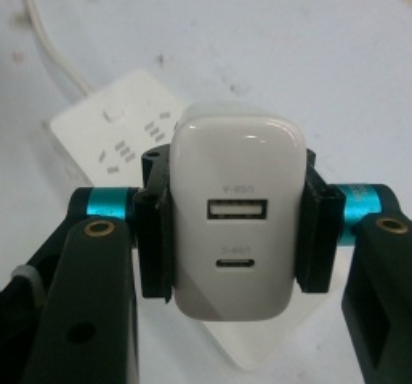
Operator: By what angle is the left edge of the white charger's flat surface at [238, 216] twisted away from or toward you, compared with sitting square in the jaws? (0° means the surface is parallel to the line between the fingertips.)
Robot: 2 degrees away.
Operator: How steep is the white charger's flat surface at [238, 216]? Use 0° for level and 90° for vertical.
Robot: 43 degrees.
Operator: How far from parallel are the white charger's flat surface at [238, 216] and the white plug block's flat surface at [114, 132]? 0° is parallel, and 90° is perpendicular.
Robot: 42 degrees.
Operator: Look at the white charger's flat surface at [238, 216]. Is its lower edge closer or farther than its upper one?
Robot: Farther.
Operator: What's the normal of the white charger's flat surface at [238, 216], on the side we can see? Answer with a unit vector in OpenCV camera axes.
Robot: [0.00, 0.27, -0.96]
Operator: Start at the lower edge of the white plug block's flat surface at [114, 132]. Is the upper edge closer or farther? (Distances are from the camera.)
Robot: Farther.
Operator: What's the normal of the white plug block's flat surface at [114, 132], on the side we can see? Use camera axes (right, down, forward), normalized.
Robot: [-0.02, -0.45, -0.89]
